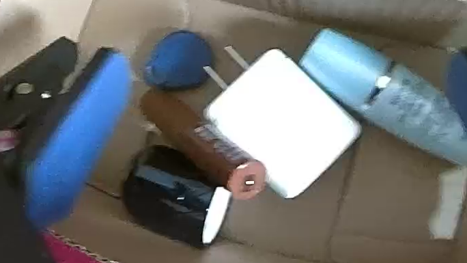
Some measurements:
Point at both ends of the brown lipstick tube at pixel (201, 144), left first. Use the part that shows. (147, 90) and (259, 194)
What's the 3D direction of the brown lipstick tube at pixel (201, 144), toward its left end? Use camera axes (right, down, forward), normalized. x=-0.58, y=-0.47, z=0.66
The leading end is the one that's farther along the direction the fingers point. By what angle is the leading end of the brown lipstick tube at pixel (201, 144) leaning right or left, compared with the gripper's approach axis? Left by 43 degrees.
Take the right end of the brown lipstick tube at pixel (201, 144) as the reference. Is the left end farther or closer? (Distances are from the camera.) Farther.
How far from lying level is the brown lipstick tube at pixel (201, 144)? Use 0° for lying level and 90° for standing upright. 30 degrees.
